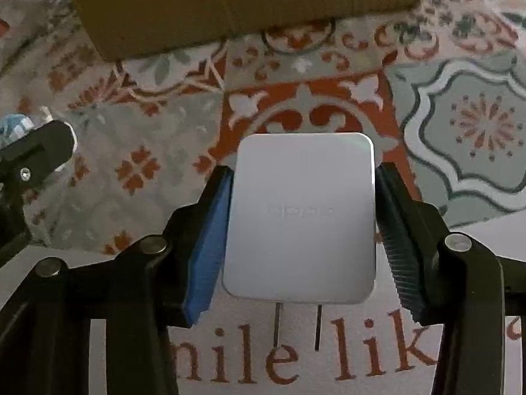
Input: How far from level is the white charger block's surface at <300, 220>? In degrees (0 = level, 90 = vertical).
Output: 7°
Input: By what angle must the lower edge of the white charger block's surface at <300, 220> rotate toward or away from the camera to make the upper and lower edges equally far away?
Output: turn it away from the camera by 17°
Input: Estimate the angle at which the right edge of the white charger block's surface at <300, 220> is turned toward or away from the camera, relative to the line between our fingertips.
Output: toward the camera by 6°
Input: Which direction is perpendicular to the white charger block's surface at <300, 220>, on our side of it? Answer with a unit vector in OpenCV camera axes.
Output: [-0.20, -0.34, -0.92]
